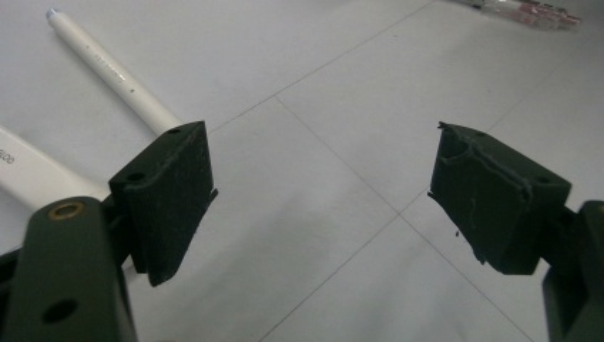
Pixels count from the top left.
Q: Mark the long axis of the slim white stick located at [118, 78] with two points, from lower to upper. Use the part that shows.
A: [171, 132] and [50, 10]
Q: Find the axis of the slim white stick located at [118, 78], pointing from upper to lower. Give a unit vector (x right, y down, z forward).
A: (0.71, 0.61, -0.35)
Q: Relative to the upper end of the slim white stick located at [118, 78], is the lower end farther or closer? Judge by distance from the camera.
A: Closer
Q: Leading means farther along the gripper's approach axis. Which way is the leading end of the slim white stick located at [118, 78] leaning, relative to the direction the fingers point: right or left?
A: Left
